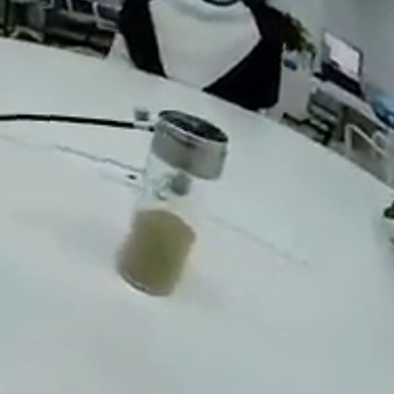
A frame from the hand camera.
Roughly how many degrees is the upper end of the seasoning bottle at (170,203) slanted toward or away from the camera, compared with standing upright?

toward by 1°

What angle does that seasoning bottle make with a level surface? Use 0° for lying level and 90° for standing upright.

89°

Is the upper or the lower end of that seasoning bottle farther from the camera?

lower

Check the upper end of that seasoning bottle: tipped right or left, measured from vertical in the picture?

right

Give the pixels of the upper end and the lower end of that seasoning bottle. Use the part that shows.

(194,116) and (137,288)

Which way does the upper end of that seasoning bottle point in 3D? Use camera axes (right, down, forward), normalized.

x=0.35, y=-0.85, z=-0.40

